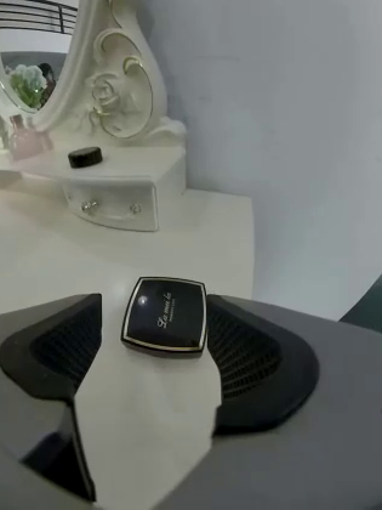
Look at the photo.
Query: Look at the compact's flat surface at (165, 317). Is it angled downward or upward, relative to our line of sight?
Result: Upward
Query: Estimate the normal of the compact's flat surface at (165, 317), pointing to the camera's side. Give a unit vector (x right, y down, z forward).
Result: x=0.06, y=-0.62, z=-0.78
